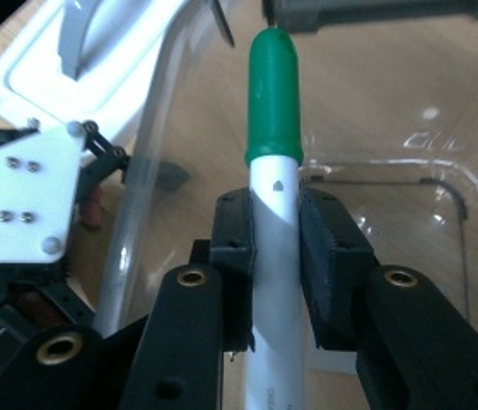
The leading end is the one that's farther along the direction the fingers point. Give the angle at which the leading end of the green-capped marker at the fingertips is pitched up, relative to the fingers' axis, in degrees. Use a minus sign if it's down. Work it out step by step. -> Ends: upper (274, 28); lower (275, 163)
Axis, lower to upper (right, down, forward): [0.02, -0.96, 0.27]
Fingers: [-0.01, -0.31, 0.95]
Result: 56
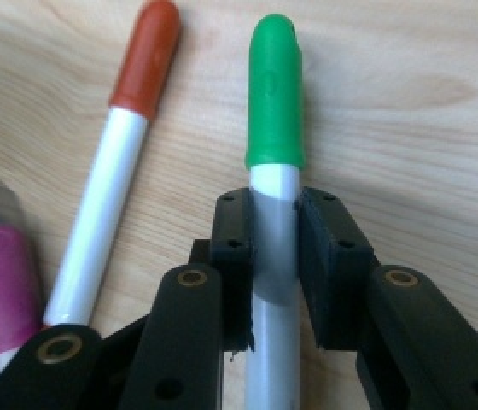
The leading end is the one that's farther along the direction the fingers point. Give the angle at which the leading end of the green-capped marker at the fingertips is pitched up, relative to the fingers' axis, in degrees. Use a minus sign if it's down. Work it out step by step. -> Ends: upper (272, 14); lower (277, 169)
Axis, lower to upper (right, down, forward): [-0.01, -0.99, 0.16]
Fingers: [-0.01, -0.31, 0.95]
Result: 63
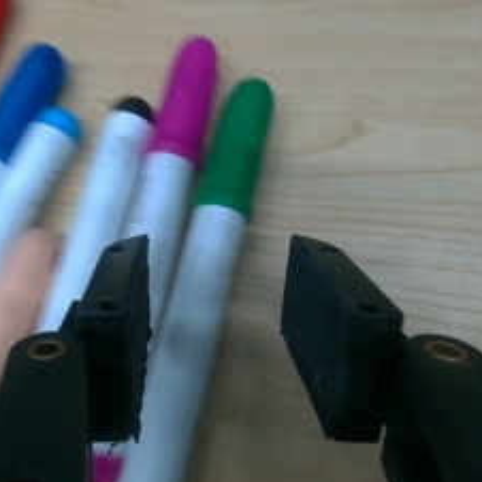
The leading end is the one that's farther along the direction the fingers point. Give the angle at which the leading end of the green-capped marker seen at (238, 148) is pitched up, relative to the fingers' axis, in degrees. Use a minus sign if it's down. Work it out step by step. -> Ends: upper (257, 79); lower (220, 213)
Axis, lower to upper (right, down, forward): [0.22, -0.88, 0.42]
Fingers: [-0.14, -0.28, 0.95]
Result: 51
